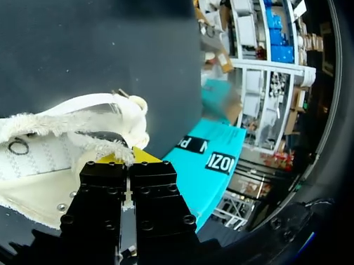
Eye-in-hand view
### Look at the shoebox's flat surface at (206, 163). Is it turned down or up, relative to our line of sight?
up

